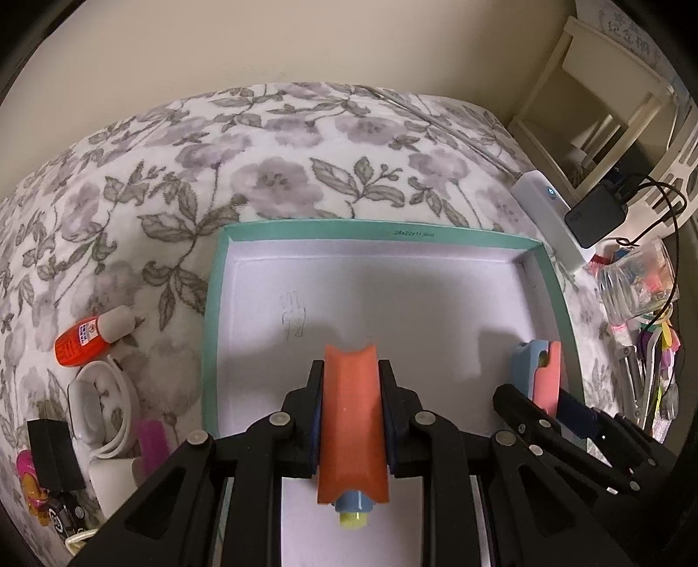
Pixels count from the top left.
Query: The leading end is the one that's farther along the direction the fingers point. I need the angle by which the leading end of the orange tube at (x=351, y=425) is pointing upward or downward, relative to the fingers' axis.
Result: 25 degrees upward
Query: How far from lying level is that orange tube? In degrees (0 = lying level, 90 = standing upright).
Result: 27 degrees
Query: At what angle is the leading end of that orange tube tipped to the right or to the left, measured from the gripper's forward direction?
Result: 1 degree to the right
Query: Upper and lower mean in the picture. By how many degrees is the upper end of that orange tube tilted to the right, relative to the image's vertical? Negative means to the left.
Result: 0
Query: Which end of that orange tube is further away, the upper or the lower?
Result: the upper end
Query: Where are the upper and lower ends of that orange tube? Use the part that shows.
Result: (x=352, y=345) and (x=351, y=504)
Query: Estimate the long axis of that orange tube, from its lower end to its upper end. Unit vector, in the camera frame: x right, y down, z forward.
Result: x=0.01, y=-0.60, z=0.80
